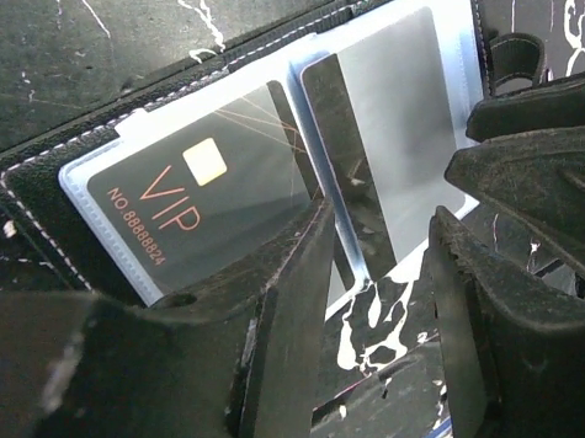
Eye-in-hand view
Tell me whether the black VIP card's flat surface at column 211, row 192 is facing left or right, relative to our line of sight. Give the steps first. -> Normal (right, down, forward): (0.47, 0.42, -0.78)
Result: Right
